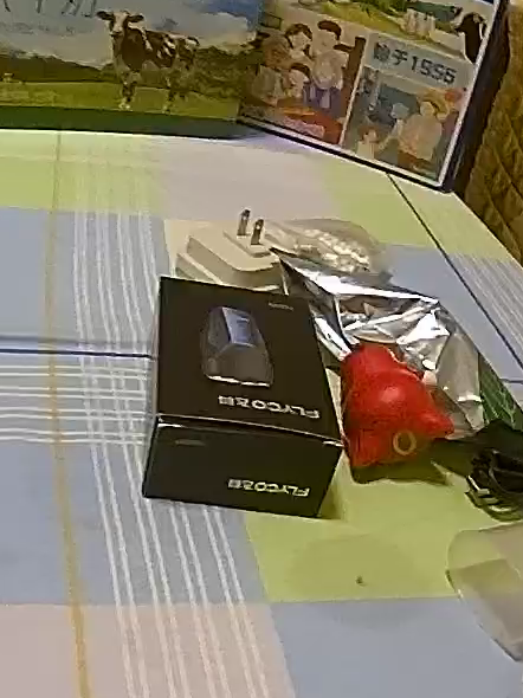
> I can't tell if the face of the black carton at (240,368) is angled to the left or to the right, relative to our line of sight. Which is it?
to the right
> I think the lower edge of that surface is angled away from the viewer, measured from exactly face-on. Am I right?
no
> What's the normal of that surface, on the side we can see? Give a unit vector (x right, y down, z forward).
(0.22, -0.84, -0.50)
